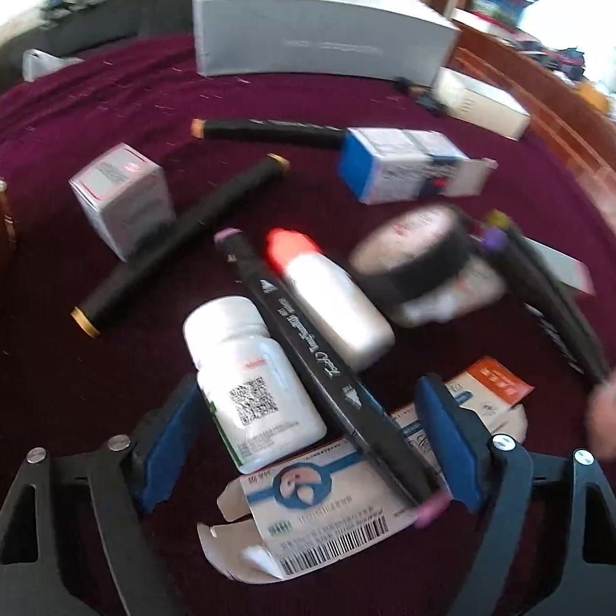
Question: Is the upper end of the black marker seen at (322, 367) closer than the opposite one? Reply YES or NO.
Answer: NO

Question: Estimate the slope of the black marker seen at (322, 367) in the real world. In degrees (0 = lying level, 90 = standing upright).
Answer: 7 deg.

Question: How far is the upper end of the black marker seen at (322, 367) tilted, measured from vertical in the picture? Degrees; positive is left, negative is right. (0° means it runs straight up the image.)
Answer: 37

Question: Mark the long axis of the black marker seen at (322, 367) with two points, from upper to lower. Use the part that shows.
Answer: (222, 229) and (426, 500)

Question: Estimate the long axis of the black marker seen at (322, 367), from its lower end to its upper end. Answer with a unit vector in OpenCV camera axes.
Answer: (-0.56, -0.71, 0.42)

